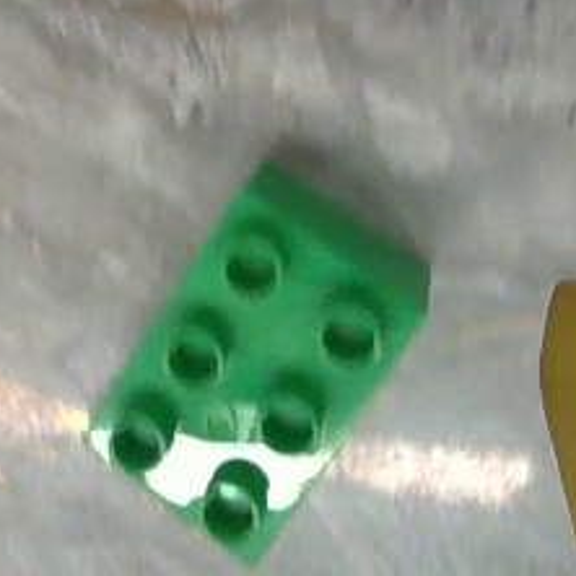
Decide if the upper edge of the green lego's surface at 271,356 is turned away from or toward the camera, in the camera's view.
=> toward
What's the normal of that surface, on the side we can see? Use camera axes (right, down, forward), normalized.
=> [-0.14, 0.31, -0.94]
